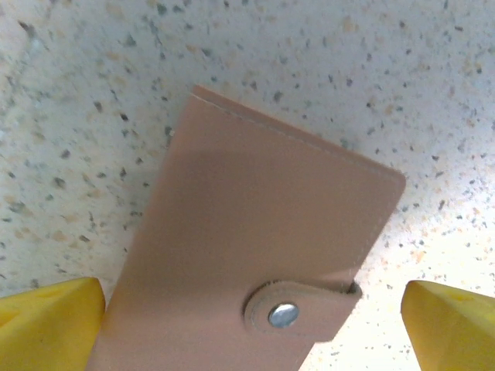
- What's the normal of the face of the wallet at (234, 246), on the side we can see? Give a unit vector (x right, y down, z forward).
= x=0.12, y=0.35, z=-0.93
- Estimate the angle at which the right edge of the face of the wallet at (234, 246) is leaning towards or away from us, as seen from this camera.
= 6 degrees away
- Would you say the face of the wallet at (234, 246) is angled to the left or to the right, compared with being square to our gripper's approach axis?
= right
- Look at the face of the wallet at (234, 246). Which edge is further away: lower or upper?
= lower
